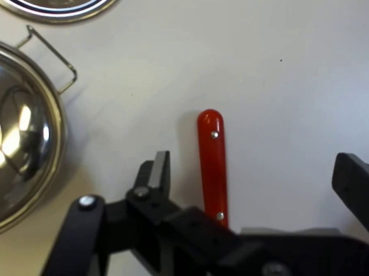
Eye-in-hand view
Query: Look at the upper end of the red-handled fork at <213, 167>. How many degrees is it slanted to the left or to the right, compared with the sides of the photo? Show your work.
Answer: Ends: upper <209, 109>; lower <218, 228>
Result: to the left by 4 deg
